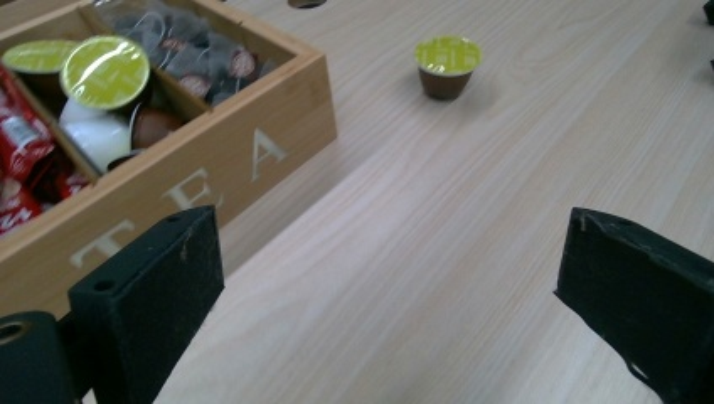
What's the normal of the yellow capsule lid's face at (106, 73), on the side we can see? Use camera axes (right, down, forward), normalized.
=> (0.06, -0.26, -0.96)
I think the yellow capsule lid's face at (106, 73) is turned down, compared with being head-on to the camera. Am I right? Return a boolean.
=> False
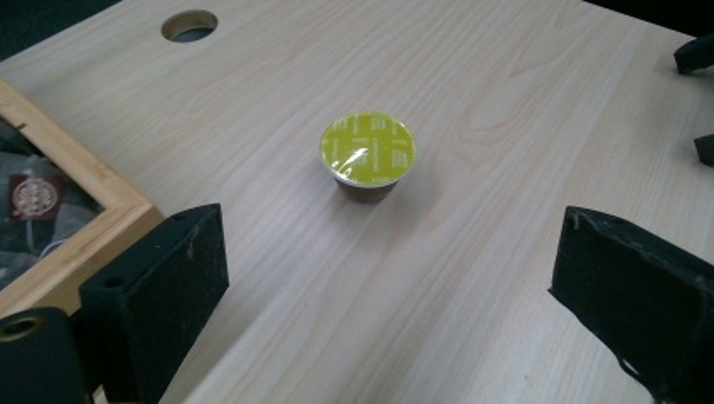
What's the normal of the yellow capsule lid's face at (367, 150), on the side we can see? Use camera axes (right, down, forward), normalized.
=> (-0.01, -0.48, -0.88)
